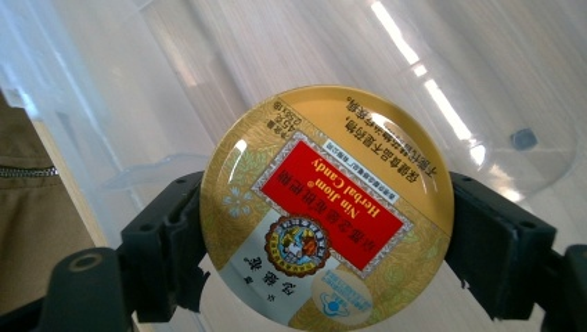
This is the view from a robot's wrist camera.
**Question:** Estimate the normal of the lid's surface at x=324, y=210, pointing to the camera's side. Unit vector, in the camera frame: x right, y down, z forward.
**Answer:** x=-0.04, y=0.10, z=-0.99

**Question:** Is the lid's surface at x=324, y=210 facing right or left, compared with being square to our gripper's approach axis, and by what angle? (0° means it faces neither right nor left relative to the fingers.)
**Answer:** 3° left

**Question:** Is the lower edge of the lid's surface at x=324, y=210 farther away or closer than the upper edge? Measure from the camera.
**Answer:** farther away

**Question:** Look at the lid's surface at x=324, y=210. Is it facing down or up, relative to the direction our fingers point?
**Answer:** up

